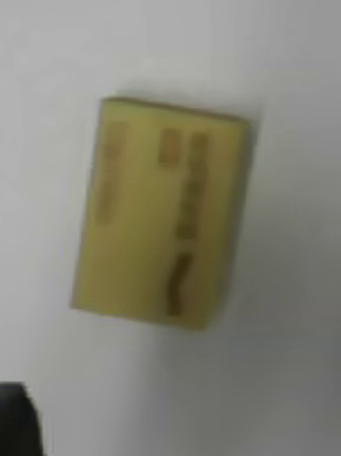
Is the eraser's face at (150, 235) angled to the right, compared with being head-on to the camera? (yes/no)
No

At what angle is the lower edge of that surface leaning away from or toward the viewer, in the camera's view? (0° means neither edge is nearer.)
7° away from the viewer

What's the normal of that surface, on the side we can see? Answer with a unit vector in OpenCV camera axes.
x=-0.20, y=0.12, z=-0.97

